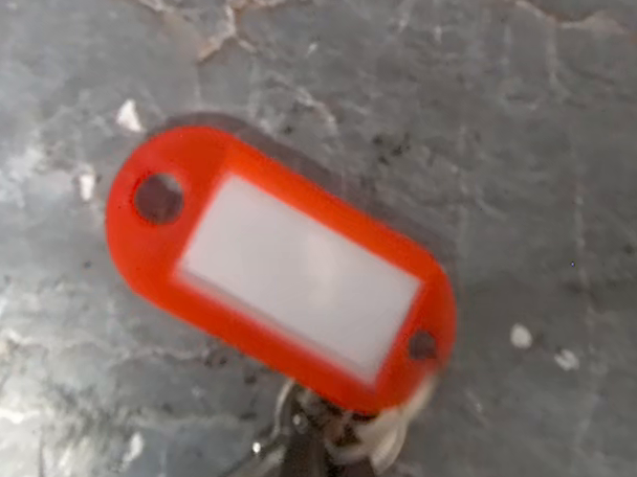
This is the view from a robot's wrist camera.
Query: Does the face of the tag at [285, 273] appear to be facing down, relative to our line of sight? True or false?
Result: true
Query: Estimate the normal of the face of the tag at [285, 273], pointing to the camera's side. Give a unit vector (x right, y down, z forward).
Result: (0.05, 0.28, -0.96)
